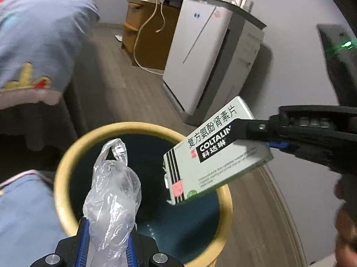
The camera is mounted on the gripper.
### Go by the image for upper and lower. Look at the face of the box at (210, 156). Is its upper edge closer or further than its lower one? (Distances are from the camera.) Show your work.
Normal (right, down, forward): x=-0.68, y=-0.27, z=-0.68
Result: Further.

